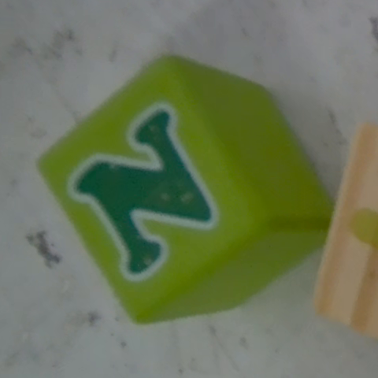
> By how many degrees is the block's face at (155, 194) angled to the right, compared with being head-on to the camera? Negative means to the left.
-47
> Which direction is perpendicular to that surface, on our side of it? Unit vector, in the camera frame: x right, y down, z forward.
(-0.71, -0.03, -0.71)
